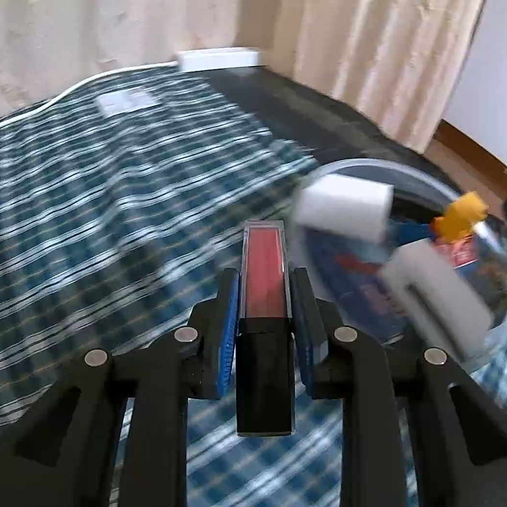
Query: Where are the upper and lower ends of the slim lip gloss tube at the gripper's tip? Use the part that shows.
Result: column 266, row 221 and column 264, row 436
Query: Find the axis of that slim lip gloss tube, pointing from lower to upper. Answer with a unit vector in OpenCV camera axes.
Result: x=0.03, y=-0.78, z=0.63
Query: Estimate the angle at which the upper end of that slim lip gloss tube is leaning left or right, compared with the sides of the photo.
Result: 0°
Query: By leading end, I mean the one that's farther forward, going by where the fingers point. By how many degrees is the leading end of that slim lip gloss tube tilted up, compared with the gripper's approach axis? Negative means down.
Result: 26
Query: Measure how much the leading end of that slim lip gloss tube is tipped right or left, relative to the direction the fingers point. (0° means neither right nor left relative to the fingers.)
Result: 1° right
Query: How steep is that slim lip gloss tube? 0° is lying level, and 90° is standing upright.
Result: 3°
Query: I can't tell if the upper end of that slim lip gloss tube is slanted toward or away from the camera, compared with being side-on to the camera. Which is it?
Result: away from the camera
